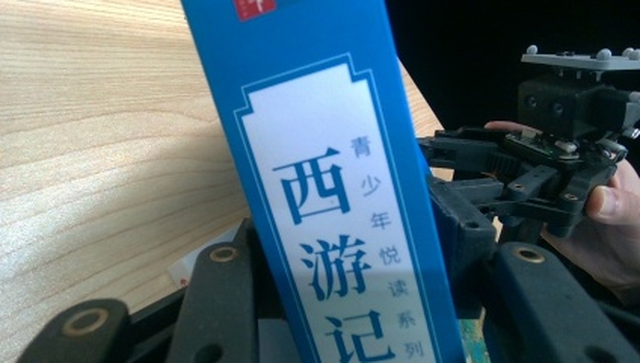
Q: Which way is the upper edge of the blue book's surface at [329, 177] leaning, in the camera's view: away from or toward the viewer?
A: toward
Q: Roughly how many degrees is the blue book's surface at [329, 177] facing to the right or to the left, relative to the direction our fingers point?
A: left by 4°
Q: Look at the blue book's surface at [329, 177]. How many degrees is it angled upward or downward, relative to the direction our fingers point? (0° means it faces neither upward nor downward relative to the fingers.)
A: up by 3°
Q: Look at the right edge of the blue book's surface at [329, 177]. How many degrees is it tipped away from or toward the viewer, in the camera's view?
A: toward by 3°
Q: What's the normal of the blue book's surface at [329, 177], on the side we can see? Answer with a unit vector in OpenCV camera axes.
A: x=-0.07, y=0.27, z=-0.96
